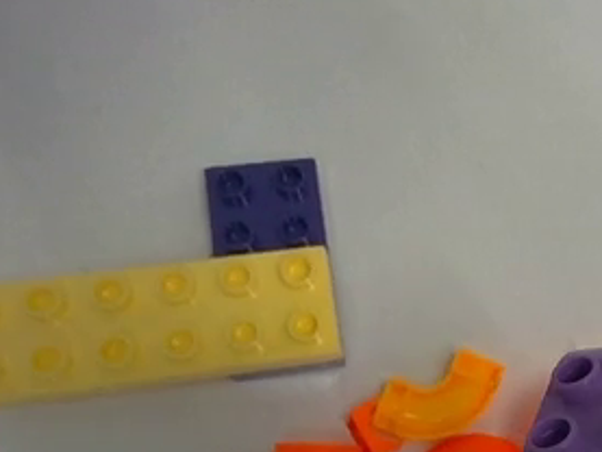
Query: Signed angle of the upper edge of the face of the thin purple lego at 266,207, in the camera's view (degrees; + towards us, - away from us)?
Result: -27
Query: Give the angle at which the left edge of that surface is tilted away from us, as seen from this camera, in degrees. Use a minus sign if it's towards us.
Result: 5
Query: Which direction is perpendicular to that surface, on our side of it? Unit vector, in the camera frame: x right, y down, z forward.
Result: [-0.04, -0.43, -0.90]
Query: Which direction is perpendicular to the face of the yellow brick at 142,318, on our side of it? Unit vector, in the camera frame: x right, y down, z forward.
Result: [-0.10, -0.37, -0.92]
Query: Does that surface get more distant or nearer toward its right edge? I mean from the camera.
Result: nearer
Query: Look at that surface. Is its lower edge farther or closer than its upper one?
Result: closer
